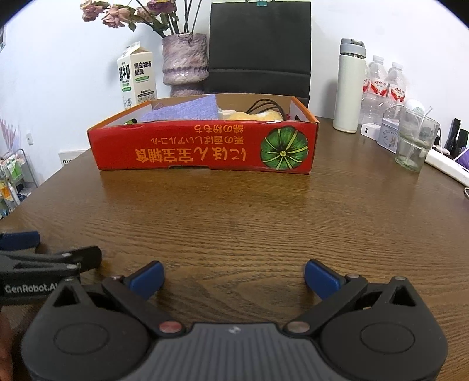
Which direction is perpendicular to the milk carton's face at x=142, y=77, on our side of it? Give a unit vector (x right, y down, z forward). (0.82, 0.29, -0.50)
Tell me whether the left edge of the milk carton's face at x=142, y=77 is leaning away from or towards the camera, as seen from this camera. Towards the camera
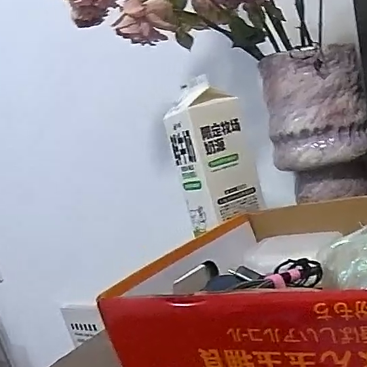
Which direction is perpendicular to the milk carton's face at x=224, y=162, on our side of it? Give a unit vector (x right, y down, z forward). (0.40, -0.05, -0.92)
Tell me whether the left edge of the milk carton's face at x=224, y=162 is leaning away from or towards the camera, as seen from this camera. Towards the camera
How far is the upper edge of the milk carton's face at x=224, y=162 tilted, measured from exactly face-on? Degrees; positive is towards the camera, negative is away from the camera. -5
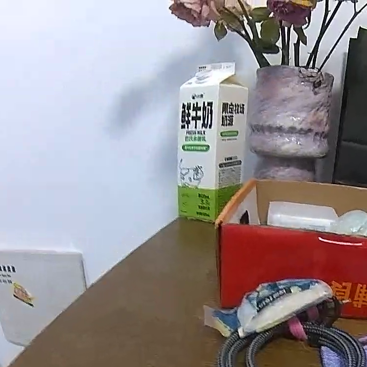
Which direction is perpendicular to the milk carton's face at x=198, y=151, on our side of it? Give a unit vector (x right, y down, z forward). (-0.66, 0.14, -0.74)
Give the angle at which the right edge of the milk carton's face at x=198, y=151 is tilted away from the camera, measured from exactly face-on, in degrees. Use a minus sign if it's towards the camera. -39
